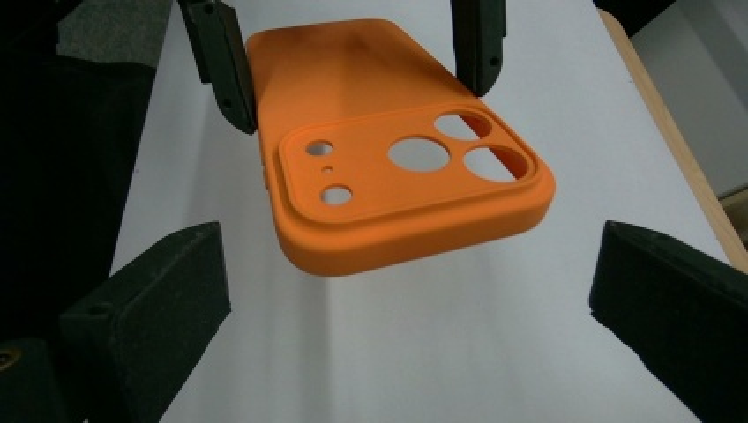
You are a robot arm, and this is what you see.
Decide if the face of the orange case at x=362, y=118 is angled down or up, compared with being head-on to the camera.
up
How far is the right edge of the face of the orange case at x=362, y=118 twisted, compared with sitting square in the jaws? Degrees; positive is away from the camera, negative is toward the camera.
0
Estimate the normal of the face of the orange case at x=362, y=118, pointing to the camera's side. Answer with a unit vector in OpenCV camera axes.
x=0.00, y=-0.72, z=-0.69
